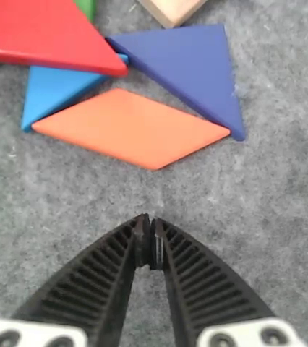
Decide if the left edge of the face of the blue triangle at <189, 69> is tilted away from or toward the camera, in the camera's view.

Toward the camera

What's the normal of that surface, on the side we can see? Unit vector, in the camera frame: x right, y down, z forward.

x=0.16, y=-0.04, z=-0.99

